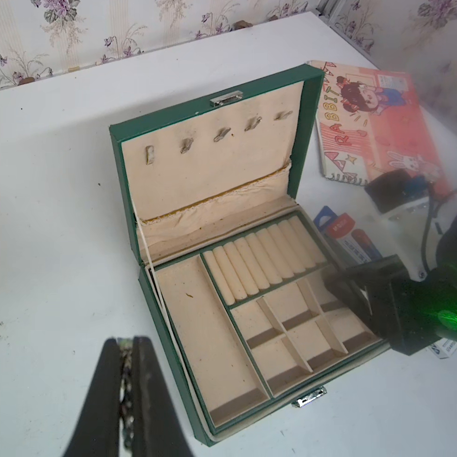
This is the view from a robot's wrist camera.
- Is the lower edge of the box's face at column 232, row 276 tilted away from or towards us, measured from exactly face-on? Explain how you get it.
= Normal (right, down, forward): x=0.26, y=-0.38, z=-0.89
Result: towards us
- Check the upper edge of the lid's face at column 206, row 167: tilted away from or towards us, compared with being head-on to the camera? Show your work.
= Normal (right, down, forward): x=0.58, y=0.63, z=-0.52
Result: towards us
